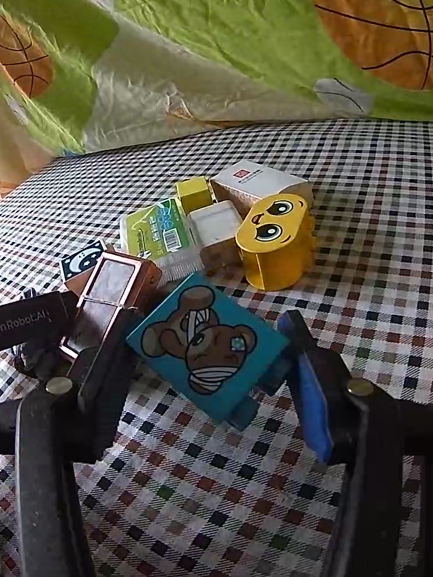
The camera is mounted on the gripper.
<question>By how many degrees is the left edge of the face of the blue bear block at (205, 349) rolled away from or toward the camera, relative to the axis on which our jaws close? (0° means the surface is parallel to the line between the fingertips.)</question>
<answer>Away from the camera by 6°.</answer>
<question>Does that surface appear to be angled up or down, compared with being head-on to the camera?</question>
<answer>Up.</answer>
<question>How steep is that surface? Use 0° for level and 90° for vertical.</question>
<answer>21°.</answer>
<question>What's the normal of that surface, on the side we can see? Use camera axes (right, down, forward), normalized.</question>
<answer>(-0.08, -0.44, -0.89)</answer>
